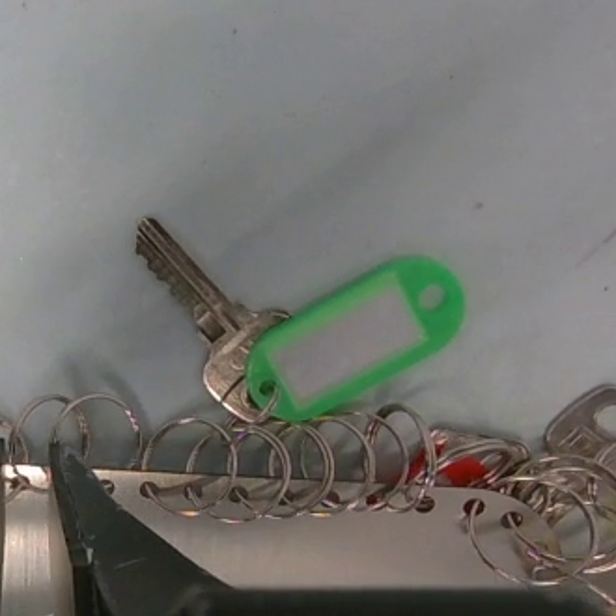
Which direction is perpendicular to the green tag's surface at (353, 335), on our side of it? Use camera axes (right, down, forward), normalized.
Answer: x=0.24, y=0.20, z=-0.95
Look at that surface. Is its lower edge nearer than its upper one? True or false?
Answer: False
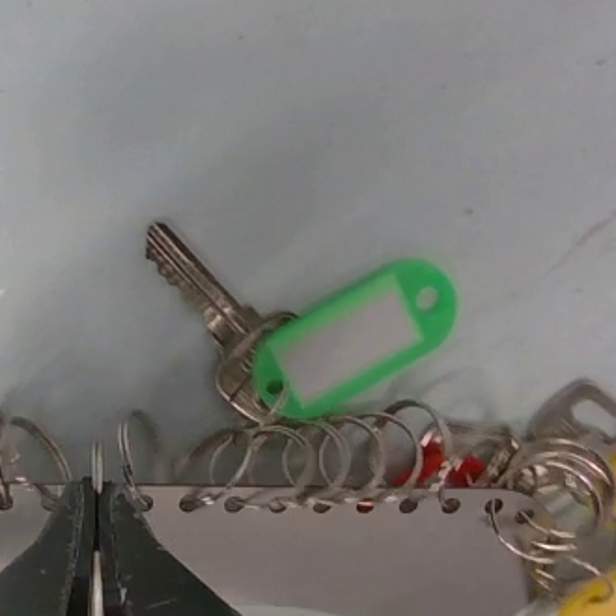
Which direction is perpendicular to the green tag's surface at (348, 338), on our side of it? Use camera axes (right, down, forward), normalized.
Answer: x=0.28, y=0.14, z=-0.95
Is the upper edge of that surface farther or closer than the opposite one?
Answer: Closer
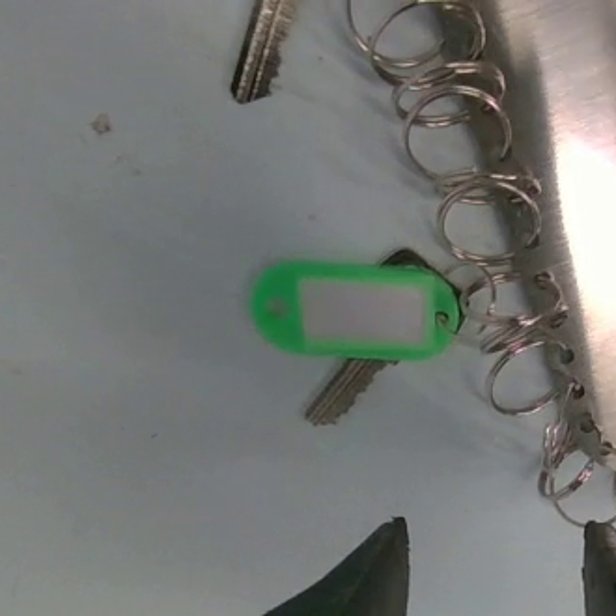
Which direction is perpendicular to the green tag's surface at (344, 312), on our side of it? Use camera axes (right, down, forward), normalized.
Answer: x=-0.21, y=0.26, z=-0.94
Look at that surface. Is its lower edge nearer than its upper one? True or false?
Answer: False
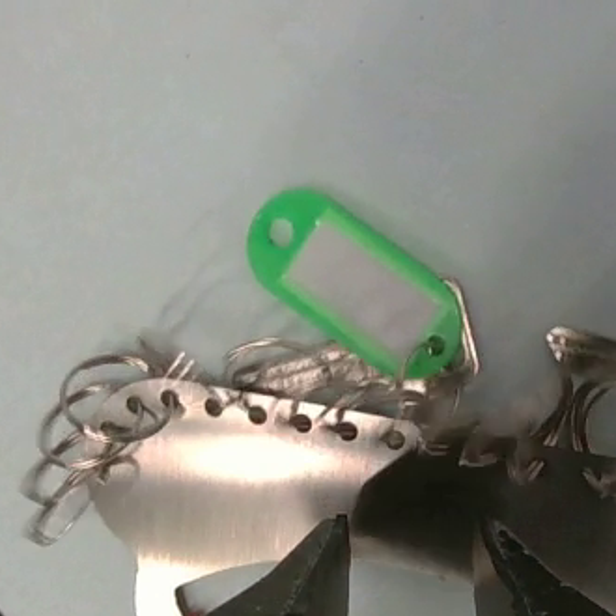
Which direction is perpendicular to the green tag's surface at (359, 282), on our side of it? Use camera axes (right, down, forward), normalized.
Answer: x=-0.32, y=-0.01, z=-0.95
